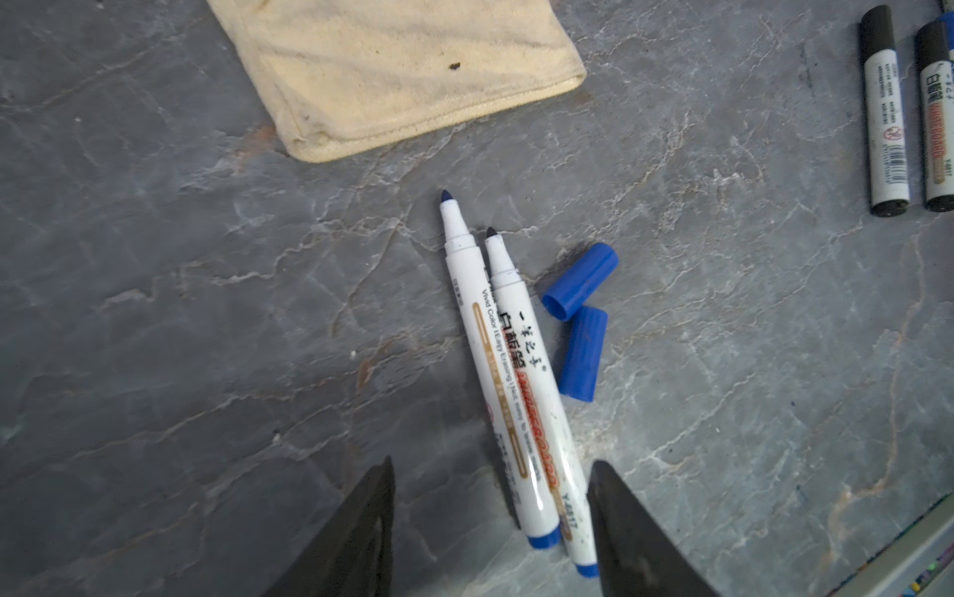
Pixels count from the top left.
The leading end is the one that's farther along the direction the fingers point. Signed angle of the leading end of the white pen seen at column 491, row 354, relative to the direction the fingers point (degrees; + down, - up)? -58
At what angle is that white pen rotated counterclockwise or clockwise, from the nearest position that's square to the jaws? Counterclockwise by 19°.
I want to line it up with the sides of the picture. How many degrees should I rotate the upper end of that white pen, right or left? Turn it right by 16°.
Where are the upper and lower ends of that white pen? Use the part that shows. column 445, row 190 and column 545, row 549
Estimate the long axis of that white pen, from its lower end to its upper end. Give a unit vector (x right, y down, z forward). (-0.29, -0.96, 0.07)
